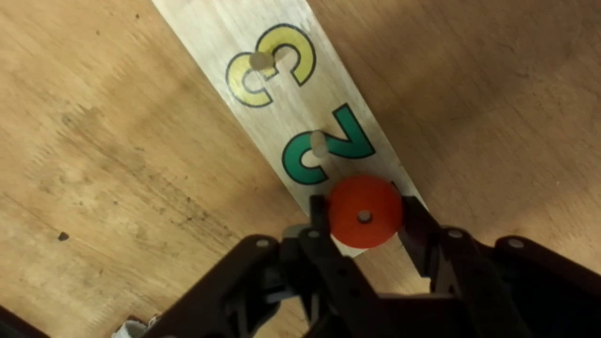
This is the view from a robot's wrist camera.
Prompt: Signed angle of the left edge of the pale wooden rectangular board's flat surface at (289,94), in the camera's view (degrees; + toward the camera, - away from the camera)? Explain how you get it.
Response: Normal (right, down, forward): (-0.02, 0.35, -0.94)
Result: -3

